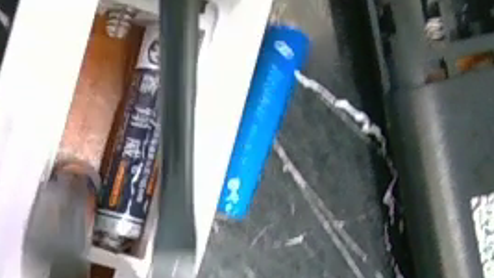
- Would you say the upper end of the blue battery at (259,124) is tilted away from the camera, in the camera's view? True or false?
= True.
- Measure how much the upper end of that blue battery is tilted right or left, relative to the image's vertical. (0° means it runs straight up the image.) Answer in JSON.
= {"direction": "right", "degrees": 18}
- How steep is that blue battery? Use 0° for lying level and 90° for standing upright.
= 3°.
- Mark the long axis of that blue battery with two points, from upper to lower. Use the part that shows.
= (291,27) and (229,216)
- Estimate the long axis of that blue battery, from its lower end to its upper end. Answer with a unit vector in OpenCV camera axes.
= x=0.29, y=-0.95, z=0.12
